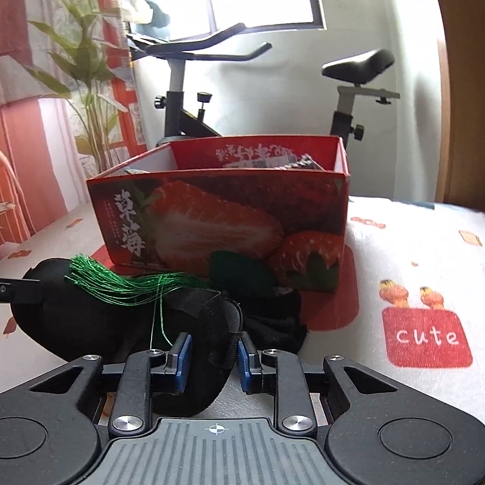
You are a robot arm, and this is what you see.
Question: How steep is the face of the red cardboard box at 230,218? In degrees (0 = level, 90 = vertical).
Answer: 90°.

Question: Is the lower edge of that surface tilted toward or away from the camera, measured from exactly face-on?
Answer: Away.

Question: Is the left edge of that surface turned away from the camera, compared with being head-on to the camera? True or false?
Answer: True.

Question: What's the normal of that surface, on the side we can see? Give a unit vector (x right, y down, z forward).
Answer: (-0.30, 0.48, -0.82)

